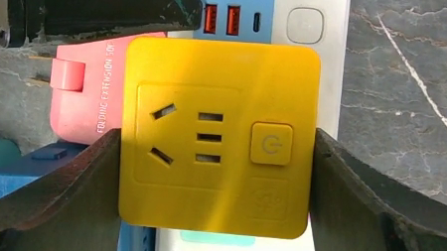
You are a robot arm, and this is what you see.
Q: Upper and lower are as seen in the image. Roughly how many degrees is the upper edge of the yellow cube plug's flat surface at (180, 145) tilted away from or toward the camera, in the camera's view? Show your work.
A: Normal (right, down, forward): [-0.07, 0.11, -0.99]
Result: toward by 9 deg
